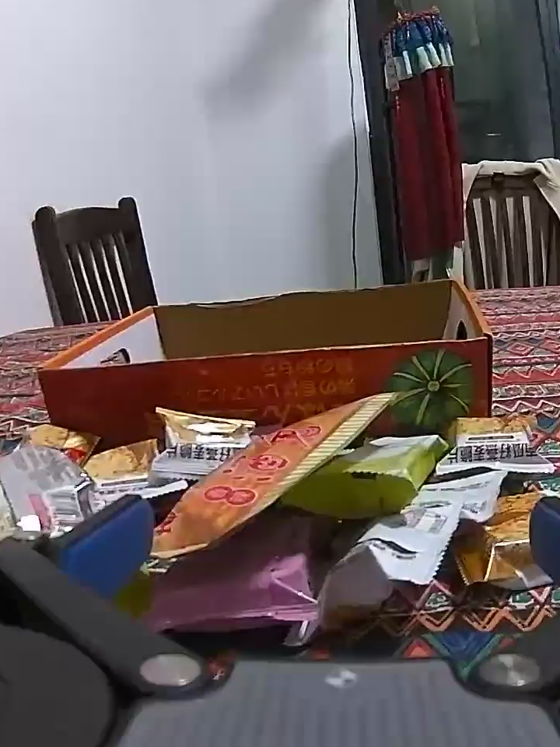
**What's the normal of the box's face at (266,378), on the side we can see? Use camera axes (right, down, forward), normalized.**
(-0.19, 0.35, -0.92)

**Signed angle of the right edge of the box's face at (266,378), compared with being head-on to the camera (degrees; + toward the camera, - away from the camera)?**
13

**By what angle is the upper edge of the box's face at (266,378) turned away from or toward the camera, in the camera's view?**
toward the camera by 22°

